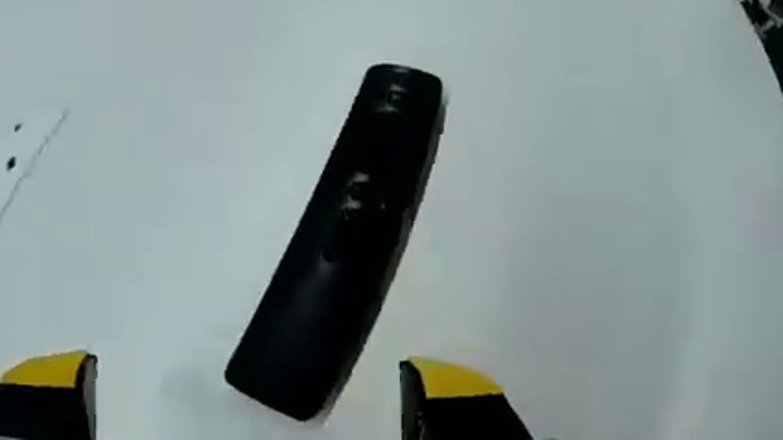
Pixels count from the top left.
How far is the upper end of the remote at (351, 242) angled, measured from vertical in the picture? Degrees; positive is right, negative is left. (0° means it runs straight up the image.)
23
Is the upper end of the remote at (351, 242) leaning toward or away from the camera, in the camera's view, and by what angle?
18 deg away
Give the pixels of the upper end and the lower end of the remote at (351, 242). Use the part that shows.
(413, 67) and (271, 409)
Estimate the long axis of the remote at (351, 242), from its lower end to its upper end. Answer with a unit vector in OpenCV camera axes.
x=0.32, y=-0.89, z=0.32
